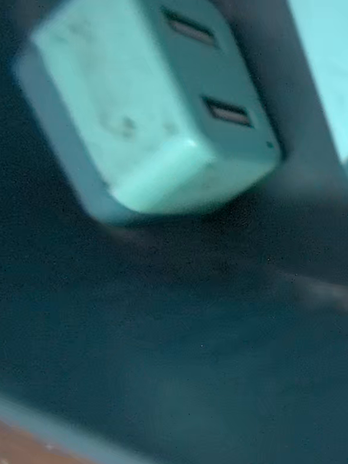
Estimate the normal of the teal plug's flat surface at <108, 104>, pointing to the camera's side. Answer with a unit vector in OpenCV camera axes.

[-0.81, 0.08, -0.57]

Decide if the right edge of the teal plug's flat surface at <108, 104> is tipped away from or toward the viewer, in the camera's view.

Toward

